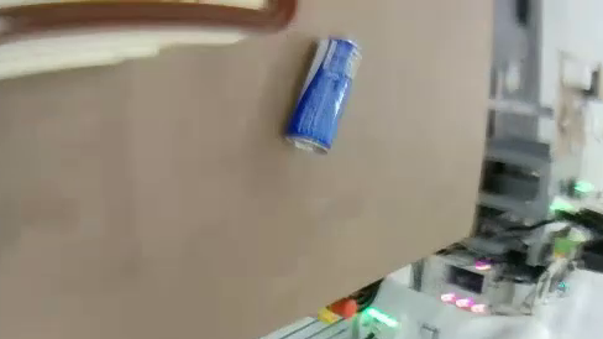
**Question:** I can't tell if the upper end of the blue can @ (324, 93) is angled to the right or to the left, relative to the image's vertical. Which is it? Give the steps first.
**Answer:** Ends: upper (343, 37); lower (305, 149)
Result: to the right

